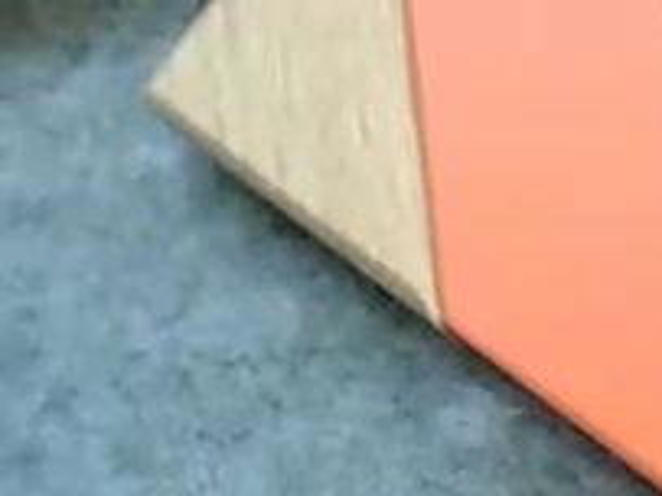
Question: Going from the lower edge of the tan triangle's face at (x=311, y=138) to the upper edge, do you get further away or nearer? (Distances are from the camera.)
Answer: Further away.

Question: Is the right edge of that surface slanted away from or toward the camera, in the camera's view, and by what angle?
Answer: Toward the camera by 28°.

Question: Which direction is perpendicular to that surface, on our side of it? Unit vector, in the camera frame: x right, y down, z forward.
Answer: (-0.43, -0.34, -0.84)

